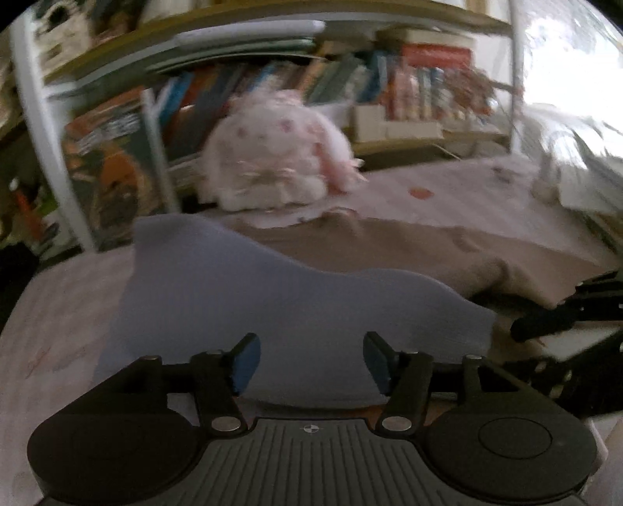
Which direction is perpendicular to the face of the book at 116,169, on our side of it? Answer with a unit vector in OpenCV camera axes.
[0.07, 0.40, -0.91]
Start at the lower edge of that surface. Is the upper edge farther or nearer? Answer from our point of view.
nearer
